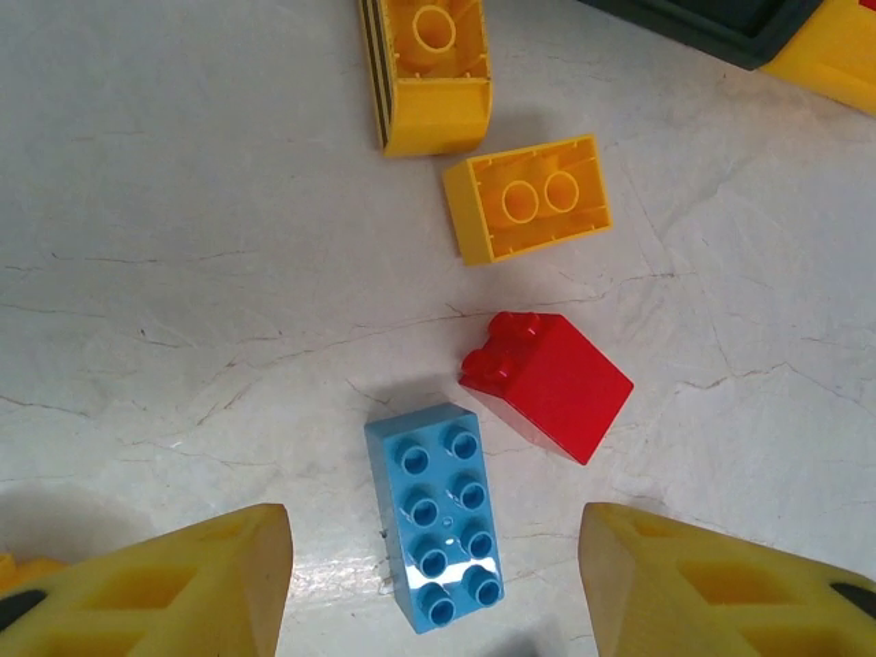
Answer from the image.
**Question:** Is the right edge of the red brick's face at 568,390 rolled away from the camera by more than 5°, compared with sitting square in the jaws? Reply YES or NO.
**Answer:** YES

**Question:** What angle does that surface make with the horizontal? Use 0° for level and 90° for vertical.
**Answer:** 1°.

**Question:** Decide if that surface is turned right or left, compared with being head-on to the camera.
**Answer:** Right.

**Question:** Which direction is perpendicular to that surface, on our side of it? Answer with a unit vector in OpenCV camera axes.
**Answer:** [0.39, 0.04, -0.92]

